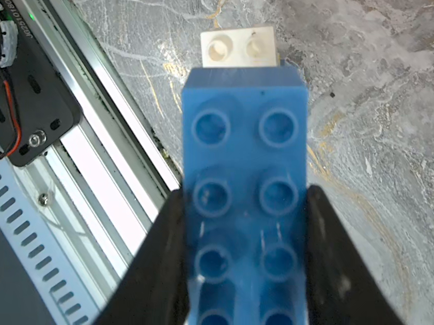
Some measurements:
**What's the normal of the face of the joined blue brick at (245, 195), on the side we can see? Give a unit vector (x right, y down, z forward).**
[-0.13, 0.32, -0.94]

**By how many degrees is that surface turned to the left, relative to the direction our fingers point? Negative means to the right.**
2

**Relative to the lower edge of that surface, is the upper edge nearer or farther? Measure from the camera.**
nearer

